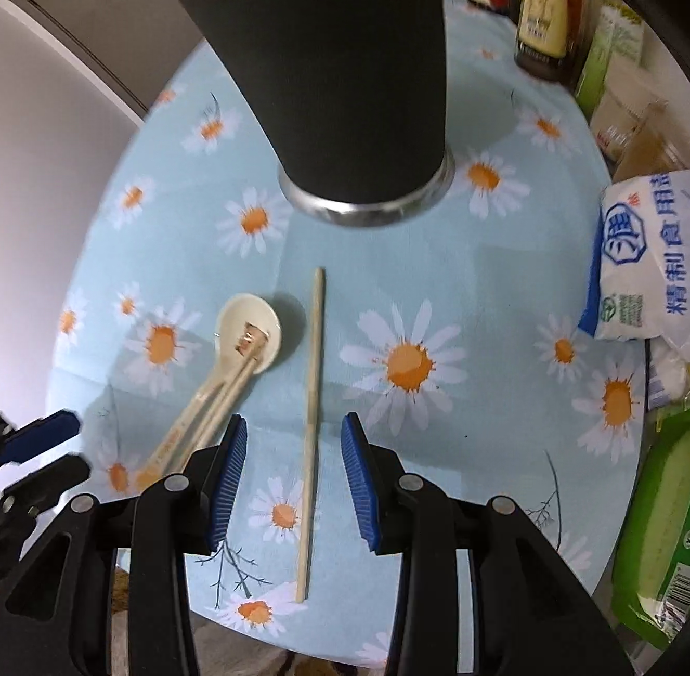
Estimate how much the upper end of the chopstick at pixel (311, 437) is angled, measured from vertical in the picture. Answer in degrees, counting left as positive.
-3
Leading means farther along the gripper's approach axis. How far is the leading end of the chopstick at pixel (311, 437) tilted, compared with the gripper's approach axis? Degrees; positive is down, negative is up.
-65
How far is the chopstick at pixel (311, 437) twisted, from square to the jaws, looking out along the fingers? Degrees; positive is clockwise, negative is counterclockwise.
3
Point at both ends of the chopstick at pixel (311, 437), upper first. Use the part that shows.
(318, 267) and (300, 602)
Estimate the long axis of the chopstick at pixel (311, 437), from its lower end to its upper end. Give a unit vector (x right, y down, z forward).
[0.02, -0.98, 0.21]
